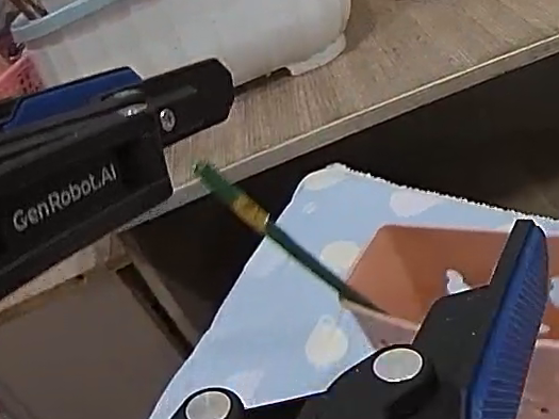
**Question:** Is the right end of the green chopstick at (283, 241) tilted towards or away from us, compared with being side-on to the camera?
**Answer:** Away

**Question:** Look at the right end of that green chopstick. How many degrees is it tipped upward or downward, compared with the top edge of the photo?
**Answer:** Down by 40 degrees

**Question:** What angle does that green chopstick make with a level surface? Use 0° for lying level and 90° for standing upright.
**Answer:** 73 degrees

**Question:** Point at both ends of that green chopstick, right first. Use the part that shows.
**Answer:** (376, 313) and (195, 163)

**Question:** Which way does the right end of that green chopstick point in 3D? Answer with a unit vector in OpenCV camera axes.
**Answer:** (0.65, 0.54, 0.54)

